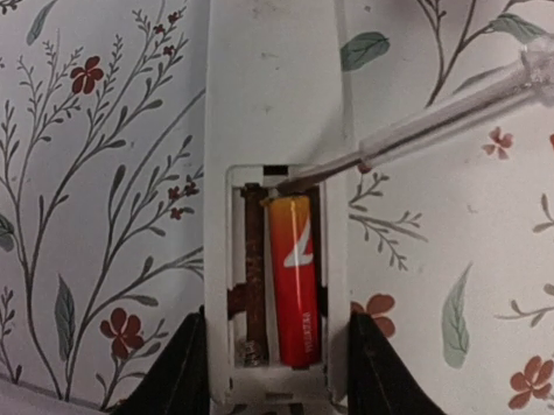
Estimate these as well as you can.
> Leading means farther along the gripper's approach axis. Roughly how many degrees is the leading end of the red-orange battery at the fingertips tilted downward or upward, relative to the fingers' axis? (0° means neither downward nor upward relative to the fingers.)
upward by 55°
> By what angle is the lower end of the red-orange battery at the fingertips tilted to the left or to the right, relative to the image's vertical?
to the right by 4°
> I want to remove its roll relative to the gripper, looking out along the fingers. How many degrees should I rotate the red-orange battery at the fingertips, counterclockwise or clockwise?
turn it clockwise by 4°
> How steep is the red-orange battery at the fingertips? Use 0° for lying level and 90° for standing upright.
6°
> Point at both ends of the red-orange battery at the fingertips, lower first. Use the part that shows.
299,366 and 288,196
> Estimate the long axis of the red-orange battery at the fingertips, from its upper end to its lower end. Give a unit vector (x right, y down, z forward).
x=0.06, y=1.00, z=0.03
